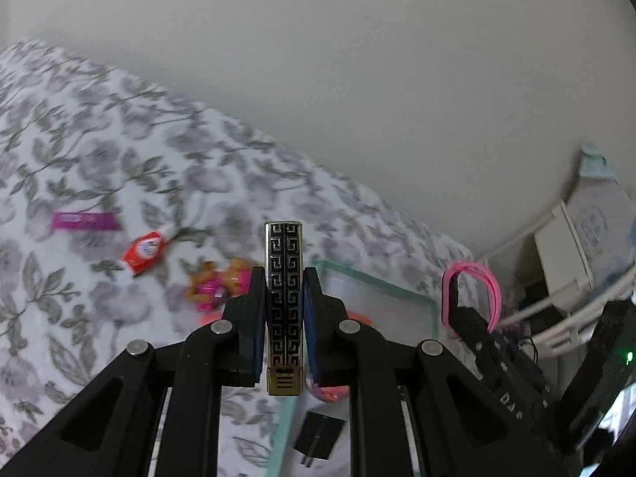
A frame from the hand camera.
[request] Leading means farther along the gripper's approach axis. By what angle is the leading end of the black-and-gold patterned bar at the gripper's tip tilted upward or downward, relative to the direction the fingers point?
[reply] Upward by 62 degrees.
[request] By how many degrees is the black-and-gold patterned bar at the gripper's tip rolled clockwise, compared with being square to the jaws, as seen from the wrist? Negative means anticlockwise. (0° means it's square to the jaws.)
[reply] -1
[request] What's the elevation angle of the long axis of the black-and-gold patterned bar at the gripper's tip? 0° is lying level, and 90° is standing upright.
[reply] 20 degrees.
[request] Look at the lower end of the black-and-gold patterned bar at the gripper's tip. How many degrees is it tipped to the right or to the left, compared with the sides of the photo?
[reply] To the right by 1 degree.
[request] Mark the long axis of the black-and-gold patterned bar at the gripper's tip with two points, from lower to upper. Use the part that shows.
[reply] <285, 396> and <282, 221>
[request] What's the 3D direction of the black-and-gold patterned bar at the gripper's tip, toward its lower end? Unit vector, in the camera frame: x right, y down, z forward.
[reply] x=0.04, y=1.00, z=-0.09
